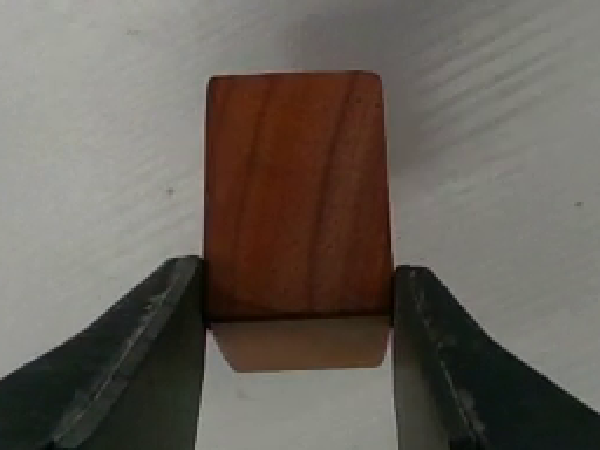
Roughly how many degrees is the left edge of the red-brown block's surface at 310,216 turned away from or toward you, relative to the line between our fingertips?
2° toward
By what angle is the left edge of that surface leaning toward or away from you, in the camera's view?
0°
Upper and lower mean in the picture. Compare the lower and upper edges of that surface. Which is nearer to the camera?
lower
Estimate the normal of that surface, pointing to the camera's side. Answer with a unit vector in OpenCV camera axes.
x=-0.01, y=-0.15, z=-0.99
